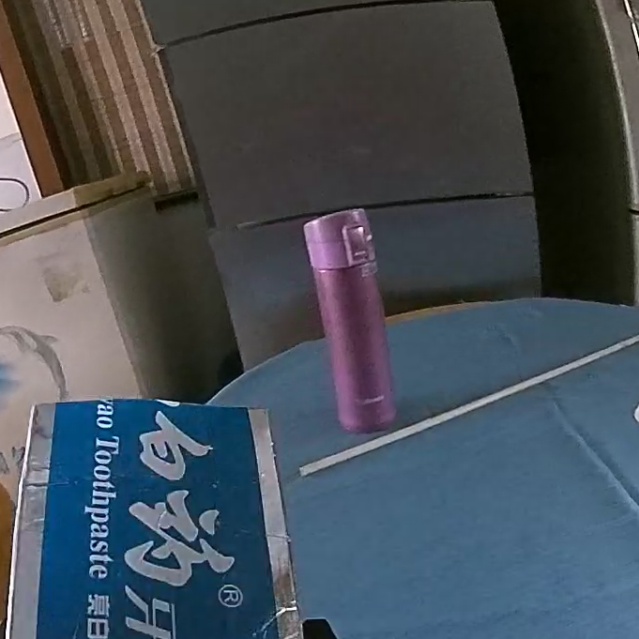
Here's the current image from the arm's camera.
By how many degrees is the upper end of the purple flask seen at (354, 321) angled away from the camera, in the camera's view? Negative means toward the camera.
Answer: -20
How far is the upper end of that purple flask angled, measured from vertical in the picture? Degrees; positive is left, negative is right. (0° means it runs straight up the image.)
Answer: 9
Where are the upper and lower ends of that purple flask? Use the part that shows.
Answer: (332, 211) and (369, 434)
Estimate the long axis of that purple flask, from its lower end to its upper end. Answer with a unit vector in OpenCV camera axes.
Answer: [-0.17, -0.93, -0.32]
